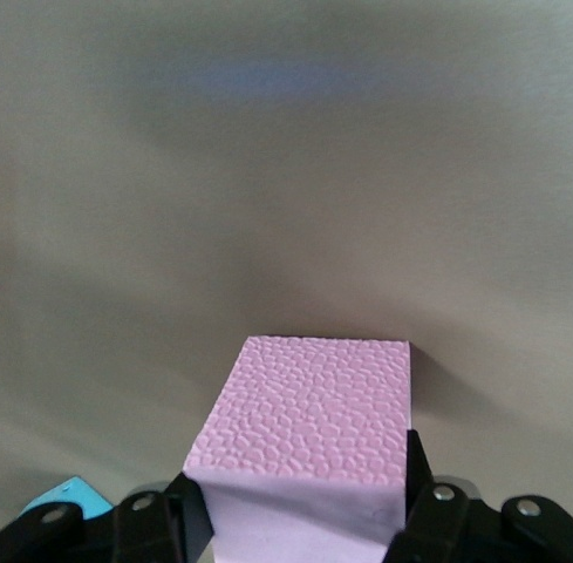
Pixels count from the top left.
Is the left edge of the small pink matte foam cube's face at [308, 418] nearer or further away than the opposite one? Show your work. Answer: Normal (right, down, forward): [-0.12, -0.87, -0.47]
Result: further away
